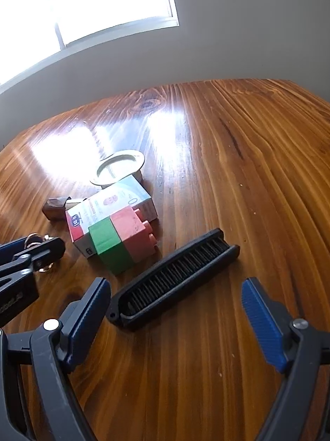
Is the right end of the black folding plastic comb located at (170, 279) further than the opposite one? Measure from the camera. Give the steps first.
Ends: right (232, 236); left (108, 319)
Axis, left to right (right, down, forward): x=0.83, y=-0.50, z=0.26
Result: Yes.
